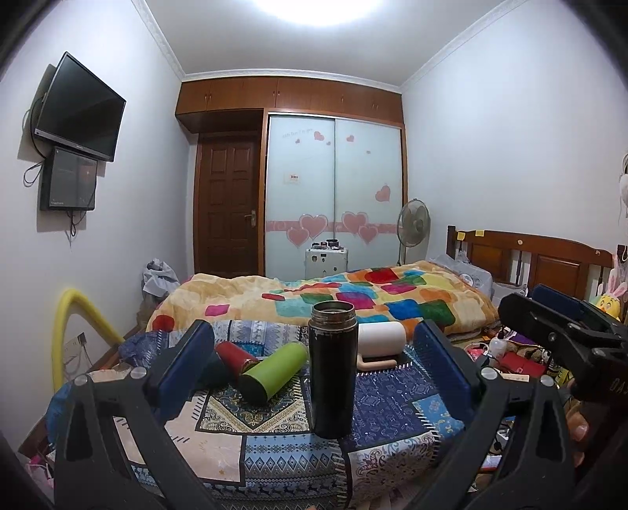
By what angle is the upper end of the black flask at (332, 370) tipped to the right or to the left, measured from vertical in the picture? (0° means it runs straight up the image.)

to the right by 1°

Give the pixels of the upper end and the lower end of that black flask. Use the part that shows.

(333, 300) and (331, 439)

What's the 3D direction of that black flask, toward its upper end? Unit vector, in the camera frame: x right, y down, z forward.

[-0.02, -1.00, -0.06]

